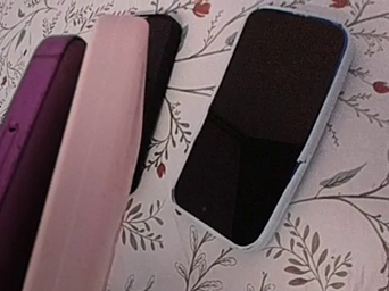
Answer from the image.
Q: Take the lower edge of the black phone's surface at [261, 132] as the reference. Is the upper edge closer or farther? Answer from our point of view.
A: farther
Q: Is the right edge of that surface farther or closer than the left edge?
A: closer
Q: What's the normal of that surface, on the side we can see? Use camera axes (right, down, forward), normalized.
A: (-0.53, -0.28, -0.80)
